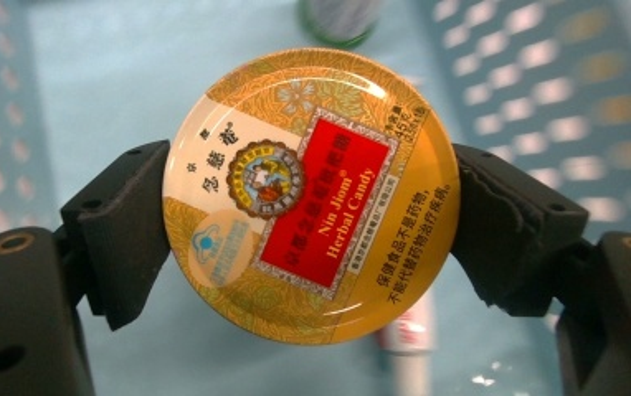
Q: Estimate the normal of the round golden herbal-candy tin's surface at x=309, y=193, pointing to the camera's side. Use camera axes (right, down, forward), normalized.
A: x=0.10, y=0.07, z=-0.99
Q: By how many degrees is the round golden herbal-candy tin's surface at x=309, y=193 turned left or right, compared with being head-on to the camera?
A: 5 degrees right
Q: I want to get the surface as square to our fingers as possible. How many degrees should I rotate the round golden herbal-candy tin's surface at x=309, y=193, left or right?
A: 0 degrees
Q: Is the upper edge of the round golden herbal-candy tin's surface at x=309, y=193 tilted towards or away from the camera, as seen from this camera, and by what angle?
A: 3 degrees towards
